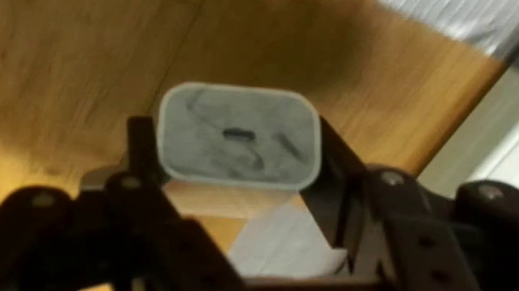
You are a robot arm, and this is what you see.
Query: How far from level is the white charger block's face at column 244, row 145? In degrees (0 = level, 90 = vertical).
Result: 56 degrees
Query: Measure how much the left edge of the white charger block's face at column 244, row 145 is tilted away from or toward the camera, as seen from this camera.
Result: 12 degrees toward
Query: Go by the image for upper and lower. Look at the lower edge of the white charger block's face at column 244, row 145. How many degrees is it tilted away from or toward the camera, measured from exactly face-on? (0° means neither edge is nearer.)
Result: 26 degrees toward
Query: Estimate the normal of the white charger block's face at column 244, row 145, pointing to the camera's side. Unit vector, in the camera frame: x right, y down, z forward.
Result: [0.21, -0.43, -0.88]
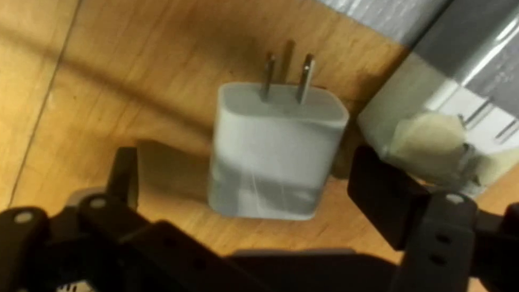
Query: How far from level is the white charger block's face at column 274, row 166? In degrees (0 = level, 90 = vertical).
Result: 3 degrees
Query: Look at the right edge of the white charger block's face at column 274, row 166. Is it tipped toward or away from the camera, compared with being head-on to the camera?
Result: away
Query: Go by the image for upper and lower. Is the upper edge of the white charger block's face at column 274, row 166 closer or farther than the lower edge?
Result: closer
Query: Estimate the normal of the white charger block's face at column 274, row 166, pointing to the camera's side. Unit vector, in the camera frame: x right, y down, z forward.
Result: [0.13, 0.50, -0.86]
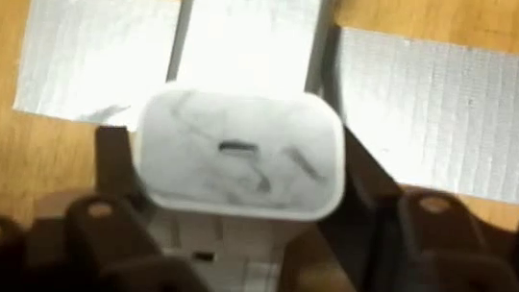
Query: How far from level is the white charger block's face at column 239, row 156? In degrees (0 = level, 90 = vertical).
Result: 11 degrees
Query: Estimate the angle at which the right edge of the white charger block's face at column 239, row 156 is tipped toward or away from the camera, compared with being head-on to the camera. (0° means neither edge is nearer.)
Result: 9 degrees away
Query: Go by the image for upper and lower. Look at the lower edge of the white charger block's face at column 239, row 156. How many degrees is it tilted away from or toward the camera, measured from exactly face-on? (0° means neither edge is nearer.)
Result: 17 degrees toward
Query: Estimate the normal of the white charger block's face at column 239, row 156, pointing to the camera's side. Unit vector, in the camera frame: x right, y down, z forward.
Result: [0.17, -0.30, -0.94]
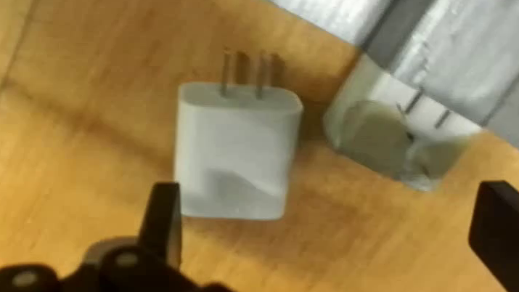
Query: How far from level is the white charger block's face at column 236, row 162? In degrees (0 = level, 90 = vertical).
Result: 3 degrees
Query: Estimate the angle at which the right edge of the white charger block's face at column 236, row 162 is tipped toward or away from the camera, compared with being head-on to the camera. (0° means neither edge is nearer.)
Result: 4 degrees away
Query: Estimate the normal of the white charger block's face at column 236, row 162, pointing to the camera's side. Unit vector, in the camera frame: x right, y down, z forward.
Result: [0.11, 0.36, -0.93]
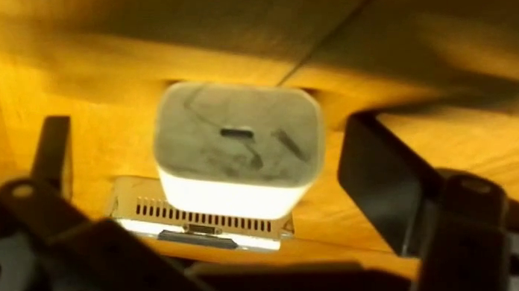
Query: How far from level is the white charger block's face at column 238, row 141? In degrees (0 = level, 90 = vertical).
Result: 76 degrees
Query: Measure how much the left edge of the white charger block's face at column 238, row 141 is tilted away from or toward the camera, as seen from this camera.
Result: 3 degrees toward
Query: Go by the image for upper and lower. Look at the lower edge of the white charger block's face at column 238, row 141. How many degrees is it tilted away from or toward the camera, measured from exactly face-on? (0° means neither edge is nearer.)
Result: 4 degrees toward
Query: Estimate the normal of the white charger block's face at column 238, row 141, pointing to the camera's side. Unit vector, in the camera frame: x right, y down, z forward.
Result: [0.08, -0.06, -0.99]
